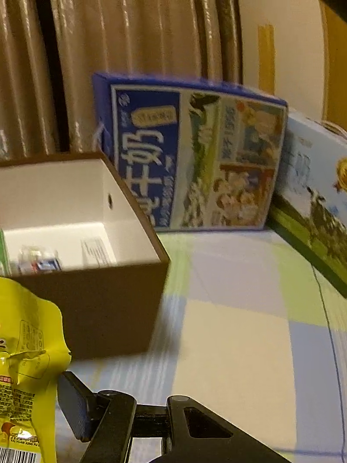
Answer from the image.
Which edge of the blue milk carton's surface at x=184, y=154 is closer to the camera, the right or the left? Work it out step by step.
Normal (right, down, forward): [0.33, 0.56, -0.76]
Result: The left edge
